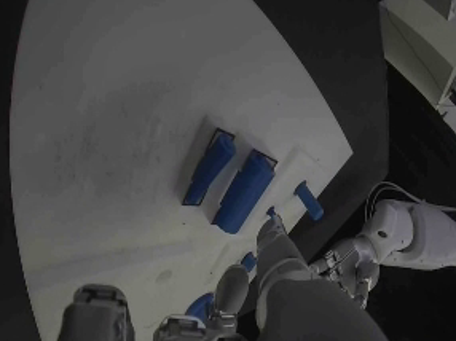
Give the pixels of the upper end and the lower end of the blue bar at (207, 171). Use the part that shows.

(230, 135) and (186, 207)

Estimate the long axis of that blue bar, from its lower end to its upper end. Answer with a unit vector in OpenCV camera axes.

(0.56, -0.67, -0.49)

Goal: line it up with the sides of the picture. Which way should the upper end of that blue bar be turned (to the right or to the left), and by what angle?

Turn it 31° left.

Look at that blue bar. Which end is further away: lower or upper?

Lower.

